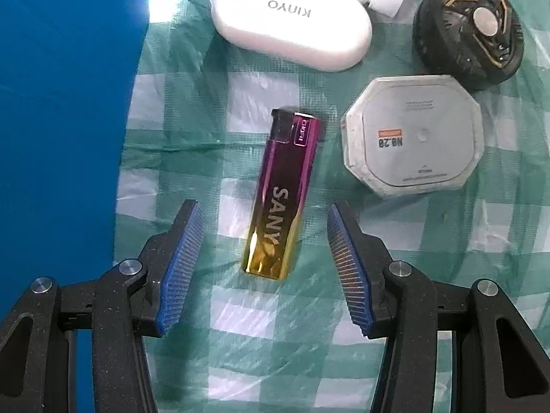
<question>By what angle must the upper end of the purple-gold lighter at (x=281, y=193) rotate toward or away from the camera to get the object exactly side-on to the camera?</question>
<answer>Turn it 11° away from the camera</answer>
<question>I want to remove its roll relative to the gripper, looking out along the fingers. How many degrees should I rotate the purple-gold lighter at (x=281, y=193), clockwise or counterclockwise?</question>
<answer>Turn it 11° counterclockwise</answer>
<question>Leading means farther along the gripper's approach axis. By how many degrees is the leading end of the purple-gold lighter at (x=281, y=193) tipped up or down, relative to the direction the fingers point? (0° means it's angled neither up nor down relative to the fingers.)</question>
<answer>74° up</answer>
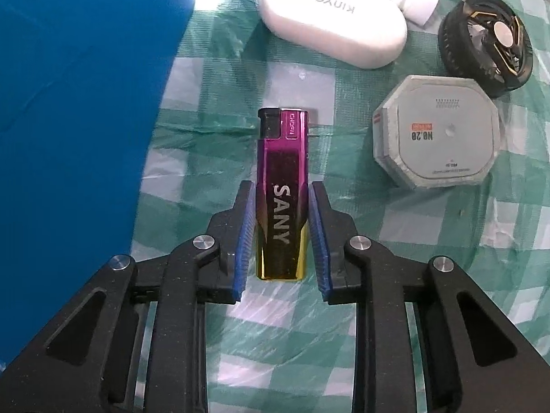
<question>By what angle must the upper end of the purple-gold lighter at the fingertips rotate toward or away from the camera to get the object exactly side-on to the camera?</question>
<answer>Turn it 13° away from the camera</answer>
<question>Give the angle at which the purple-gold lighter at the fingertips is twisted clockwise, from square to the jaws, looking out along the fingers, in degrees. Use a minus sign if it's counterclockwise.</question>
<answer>2</answer>
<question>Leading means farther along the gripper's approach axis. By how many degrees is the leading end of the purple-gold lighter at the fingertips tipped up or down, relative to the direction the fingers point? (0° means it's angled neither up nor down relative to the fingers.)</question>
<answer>71° up</answer>
